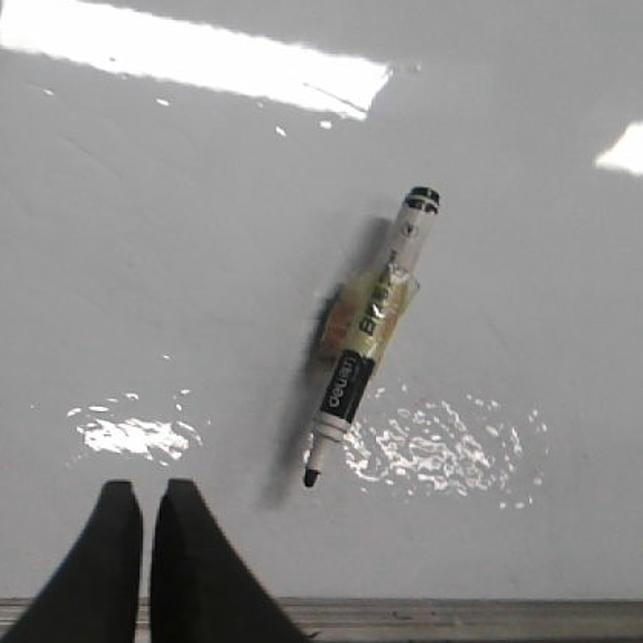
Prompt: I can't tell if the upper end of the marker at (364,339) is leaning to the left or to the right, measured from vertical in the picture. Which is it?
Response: right

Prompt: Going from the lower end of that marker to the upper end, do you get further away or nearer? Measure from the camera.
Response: further away

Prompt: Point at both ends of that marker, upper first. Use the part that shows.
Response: (424,187) and (307,486)

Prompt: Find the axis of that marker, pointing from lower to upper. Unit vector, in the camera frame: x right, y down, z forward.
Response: [0.35, -0.91, 0.20]

